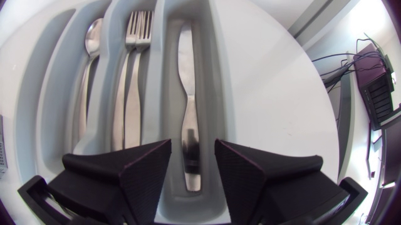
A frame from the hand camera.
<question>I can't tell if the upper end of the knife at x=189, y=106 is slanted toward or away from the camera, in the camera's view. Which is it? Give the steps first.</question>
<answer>Ends: upper x=185, y=22; lower x=194, y=191
Axis, lower to upper (right, down, forward): [-0.07, -0.98, 0.18]
Result: away from the camera</answer>
